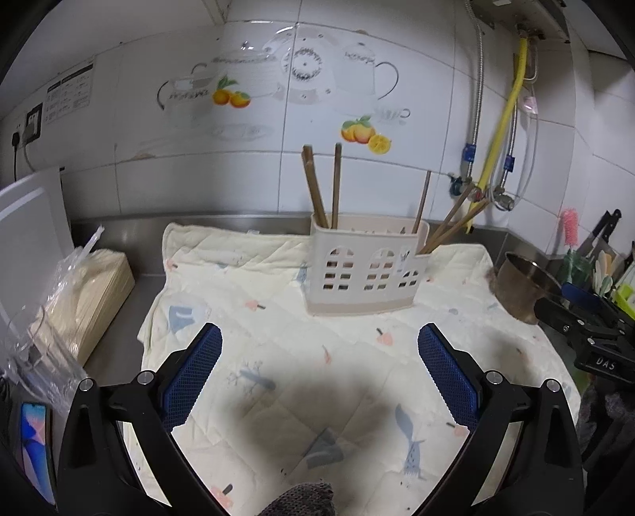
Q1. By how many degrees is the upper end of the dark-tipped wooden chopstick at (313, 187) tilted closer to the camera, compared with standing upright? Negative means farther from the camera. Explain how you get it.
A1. Ends: upper (304, 145); lower (323, 229)
Axis, lower to upper (right, down, forward): x=-0.20, y=-0.80, z=-0.57
Up: x=0.10, y=-0.87, z=-0.49
Result: 7

